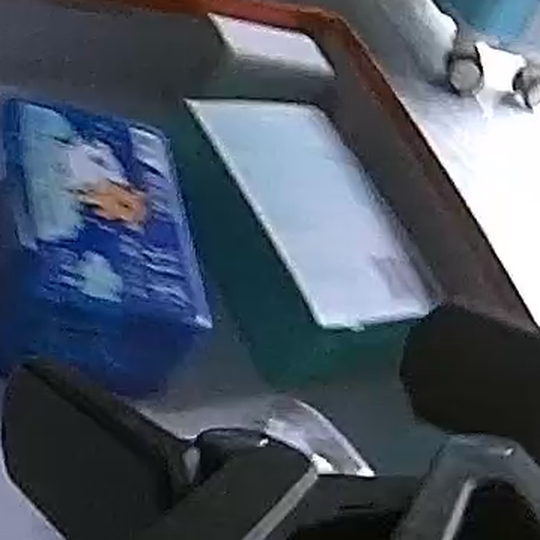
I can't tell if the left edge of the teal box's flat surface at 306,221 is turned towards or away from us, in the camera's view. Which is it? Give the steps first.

Normal (right, down, forward): x=0.48, y=-0.66, z=-0.58
Result: Towards.

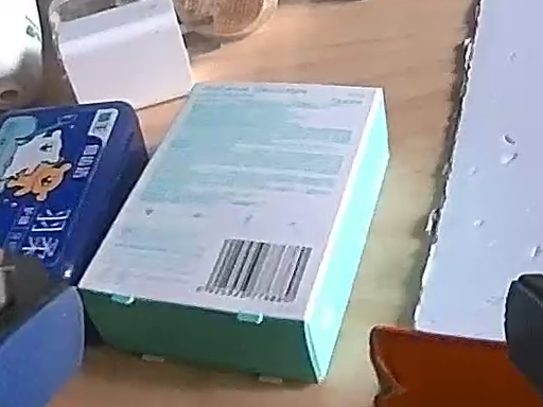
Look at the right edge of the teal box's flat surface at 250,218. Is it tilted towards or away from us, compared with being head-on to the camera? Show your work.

Normal (right, down, forward): x=-0.20, y=-0.70, z=-0.68
Result: Towards.

